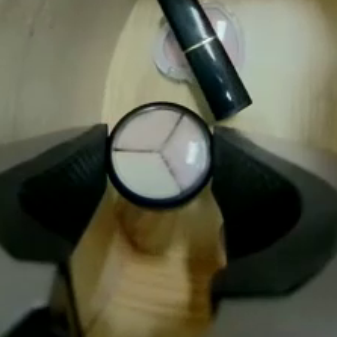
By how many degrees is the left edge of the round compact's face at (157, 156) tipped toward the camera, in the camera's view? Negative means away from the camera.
-6
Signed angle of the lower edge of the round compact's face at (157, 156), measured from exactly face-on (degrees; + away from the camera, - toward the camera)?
2
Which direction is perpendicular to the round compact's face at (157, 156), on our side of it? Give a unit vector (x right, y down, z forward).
x=-0.06, y=0.08, z=-1.00
